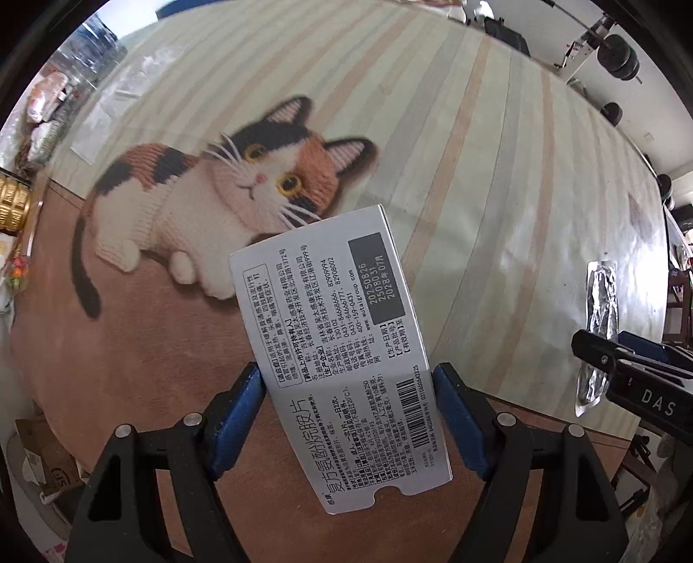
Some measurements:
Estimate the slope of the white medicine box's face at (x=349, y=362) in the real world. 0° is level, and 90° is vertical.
3°.
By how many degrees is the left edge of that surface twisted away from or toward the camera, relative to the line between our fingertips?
1° away.
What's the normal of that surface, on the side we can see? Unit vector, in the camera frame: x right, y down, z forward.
[-0.01, -0.05, -1.00]
